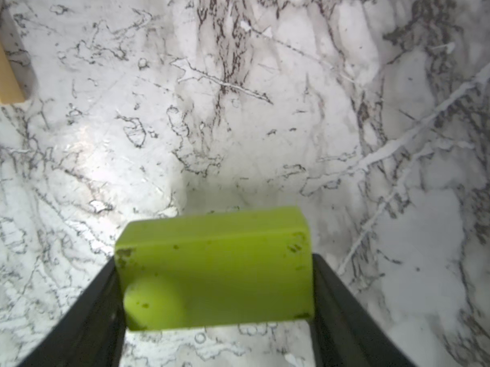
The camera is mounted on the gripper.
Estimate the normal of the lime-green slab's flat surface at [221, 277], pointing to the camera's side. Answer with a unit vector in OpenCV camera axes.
[0.07, 0.33, -0.94]
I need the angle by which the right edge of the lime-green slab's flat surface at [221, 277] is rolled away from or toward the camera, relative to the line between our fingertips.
Toward by 2 degrees
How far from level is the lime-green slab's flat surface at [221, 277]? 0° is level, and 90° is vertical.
1 degree
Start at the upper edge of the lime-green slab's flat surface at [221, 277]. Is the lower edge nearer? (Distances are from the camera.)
No
